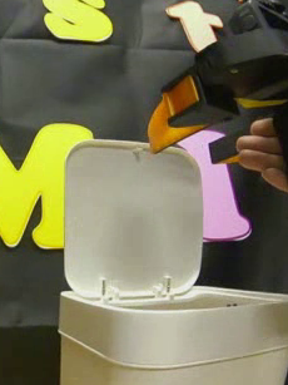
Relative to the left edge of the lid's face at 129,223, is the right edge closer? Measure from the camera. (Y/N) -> N
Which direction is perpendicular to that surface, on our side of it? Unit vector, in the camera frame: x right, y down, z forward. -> (0.47, -0.13, -0.87)
